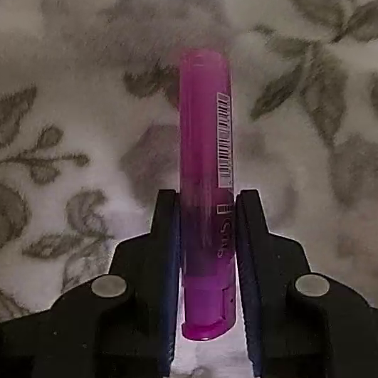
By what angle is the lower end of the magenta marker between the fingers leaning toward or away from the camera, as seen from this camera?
2 degrees away from the camera
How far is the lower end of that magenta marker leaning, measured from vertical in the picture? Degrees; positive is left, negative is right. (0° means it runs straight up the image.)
0
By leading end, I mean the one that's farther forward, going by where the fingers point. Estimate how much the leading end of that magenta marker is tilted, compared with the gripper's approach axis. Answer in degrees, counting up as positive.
63
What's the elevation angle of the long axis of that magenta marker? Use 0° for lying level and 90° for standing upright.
1 degree
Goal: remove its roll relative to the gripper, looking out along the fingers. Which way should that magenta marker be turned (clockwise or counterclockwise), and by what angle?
turn it 1 degree clockwise
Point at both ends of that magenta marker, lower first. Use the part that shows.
<206, 341> and <205, 49>
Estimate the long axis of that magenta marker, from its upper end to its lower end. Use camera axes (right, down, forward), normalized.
(0.00, 1.00, 0.02)
